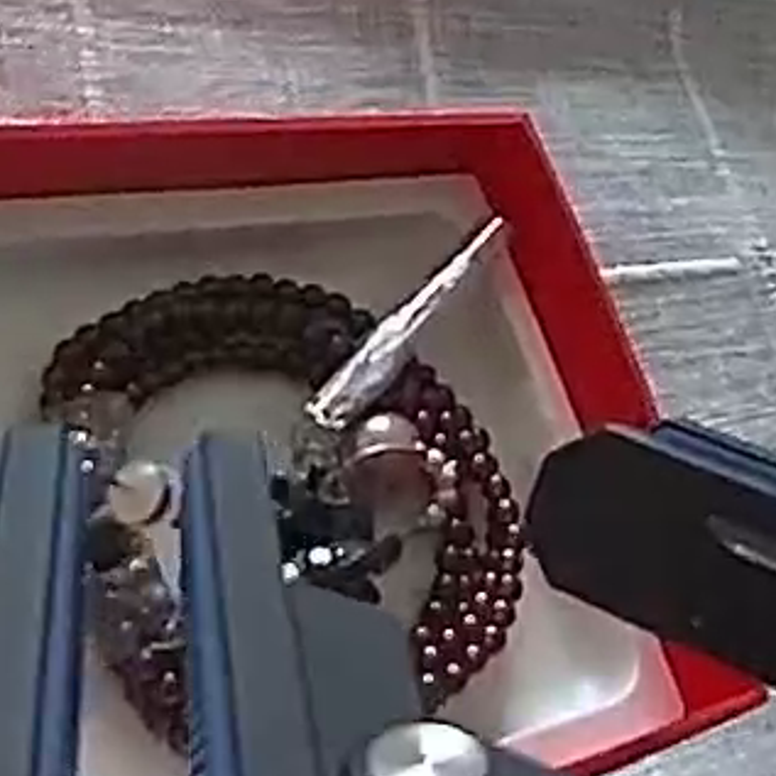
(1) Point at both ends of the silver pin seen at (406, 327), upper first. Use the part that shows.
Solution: (499, 221) and (312, 432)
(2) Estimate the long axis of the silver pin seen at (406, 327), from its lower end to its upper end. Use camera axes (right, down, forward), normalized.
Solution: x=0.54, y=-0.62, z=0.57
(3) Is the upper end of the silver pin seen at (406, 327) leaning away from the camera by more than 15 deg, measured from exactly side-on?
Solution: Yes
